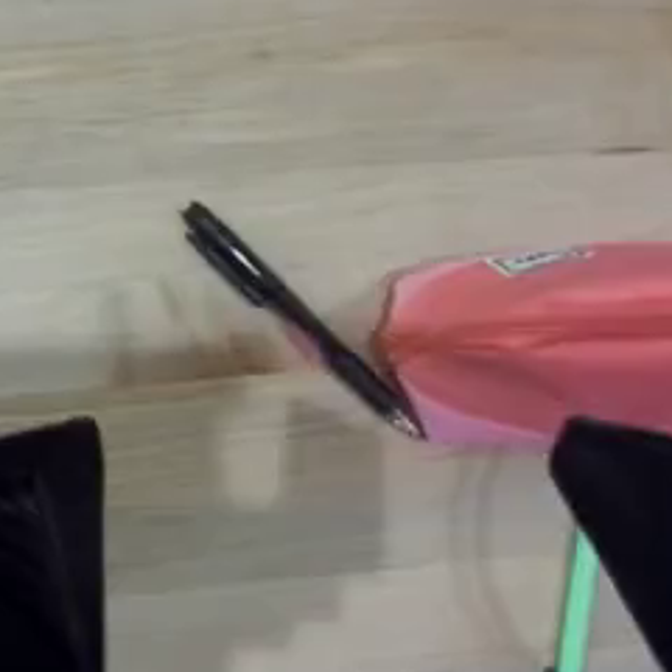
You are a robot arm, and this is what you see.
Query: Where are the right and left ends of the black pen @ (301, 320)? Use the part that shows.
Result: (422, 434) and (184, 210)
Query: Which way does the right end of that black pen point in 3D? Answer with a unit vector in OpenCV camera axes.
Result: x=0.71, y=0.69, z=0.17
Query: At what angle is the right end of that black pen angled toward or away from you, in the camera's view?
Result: 8° away.
